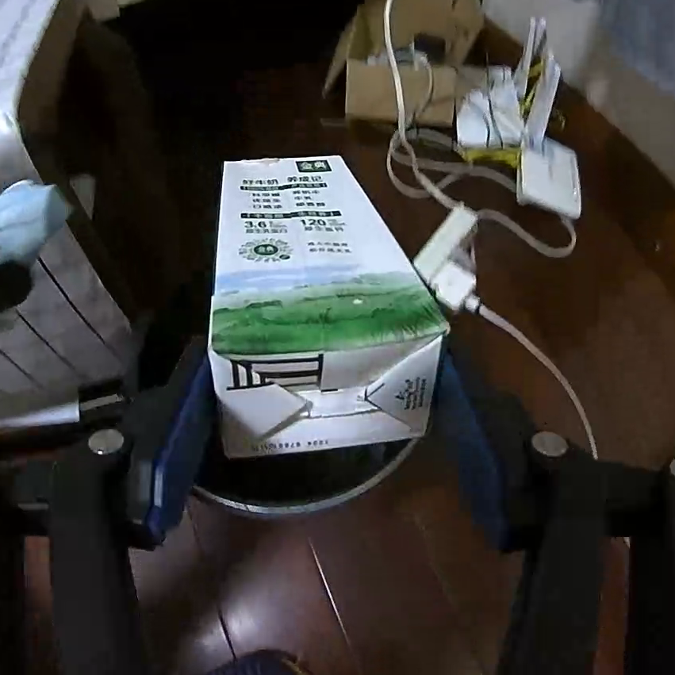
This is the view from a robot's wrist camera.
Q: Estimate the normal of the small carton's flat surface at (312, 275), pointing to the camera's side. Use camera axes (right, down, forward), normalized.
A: (0.02, -0.71, -0.71)
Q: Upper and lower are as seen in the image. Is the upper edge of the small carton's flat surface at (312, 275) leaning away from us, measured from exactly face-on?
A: yes
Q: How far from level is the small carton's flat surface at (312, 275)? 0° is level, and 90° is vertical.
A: 19°
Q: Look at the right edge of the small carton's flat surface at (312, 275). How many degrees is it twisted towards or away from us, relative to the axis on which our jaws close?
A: 0°
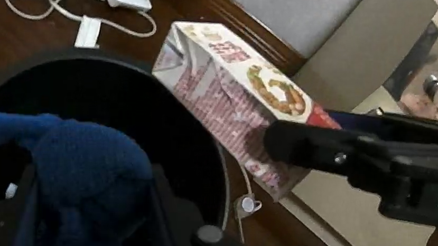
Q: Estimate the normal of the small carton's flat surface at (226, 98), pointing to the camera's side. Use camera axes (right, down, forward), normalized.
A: (-0.54, 0.16, -0.83)
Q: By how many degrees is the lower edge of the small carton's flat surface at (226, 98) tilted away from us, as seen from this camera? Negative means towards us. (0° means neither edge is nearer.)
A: 7
